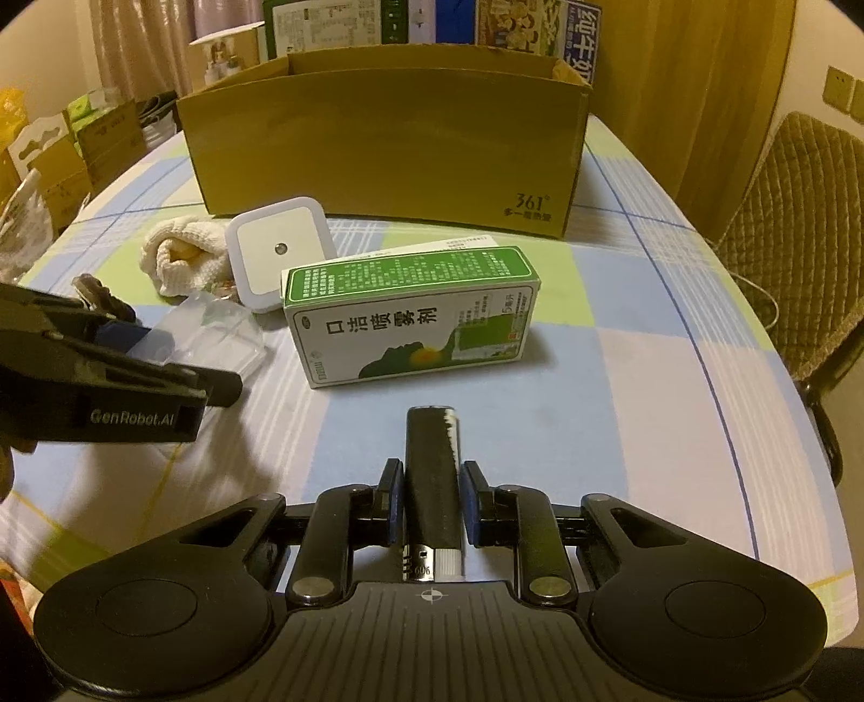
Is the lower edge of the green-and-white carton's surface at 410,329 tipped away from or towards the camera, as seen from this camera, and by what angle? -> away from the camera by 43°
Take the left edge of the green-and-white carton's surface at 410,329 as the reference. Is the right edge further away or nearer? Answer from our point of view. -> further away
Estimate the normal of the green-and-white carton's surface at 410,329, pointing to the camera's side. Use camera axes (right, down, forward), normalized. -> (0.18, 0.71, -0.68)
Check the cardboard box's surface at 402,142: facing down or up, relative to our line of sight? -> down
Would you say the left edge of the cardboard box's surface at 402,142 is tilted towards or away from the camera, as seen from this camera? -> away from the camera
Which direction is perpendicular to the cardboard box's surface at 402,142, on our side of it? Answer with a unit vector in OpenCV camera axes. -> (-0.17, 0.75, -0.63)
